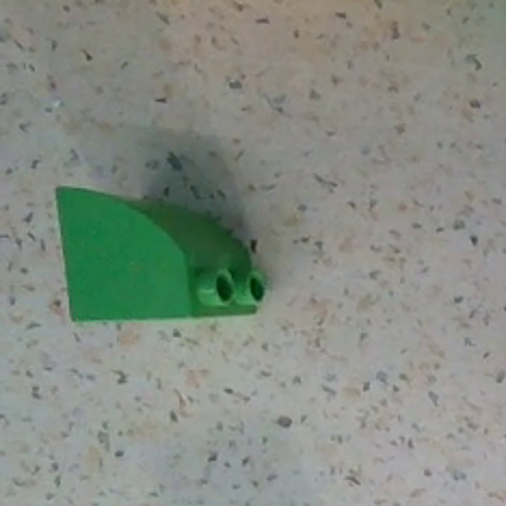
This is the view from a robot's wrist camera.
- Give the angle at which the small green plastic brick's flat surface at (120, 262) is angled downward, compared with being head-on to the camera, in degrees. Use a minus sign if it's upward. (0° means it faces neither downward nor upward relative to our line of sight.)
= -1
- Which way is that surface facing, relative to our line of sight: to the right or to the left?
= left
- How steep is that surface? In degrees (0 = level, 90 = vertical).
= 1 degree
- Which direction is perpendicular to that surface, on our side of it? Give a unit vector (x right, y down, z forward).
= x=-0.44, y=-0.04, z=-0.90
